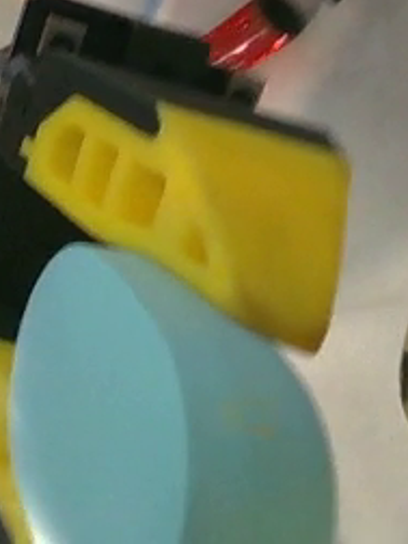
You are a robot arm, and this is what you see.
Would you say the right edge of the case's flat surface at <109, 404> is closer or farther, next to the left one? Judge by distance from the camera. closer
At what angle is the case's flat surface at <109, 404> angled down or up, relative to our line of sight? up by 6 degrees
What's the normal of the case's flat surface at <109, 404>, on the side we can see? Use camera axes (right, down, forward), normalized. (-0.82, -0.10, -0.56)
